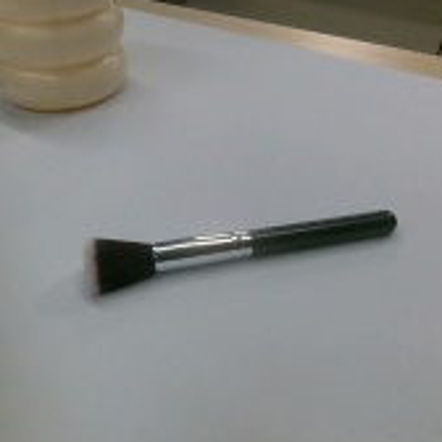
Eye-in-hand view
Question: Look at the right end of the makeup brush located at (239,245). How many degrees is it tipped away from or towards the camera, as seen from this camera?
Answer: 15° away

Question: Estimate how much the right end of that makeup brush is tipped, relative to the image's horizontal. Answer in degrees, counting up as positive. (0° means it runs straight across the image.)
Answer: 9

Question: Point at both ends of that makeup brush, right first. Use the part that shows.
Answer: (396,221) and (89,267)

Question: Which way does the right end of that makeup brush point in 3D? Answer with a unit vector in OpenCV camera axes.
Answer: (0.97, -0.14, 0.21)

